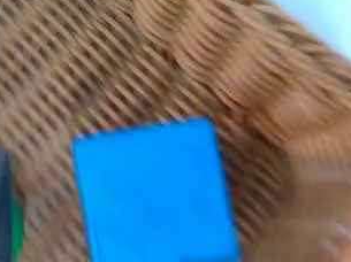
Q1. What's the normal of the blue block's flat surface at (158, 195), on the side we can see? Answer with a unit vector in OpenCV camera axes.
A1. x=0.15, y=-0.04, z=-0.99

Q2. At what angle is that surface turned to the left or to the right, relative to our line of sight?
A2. right by 7°

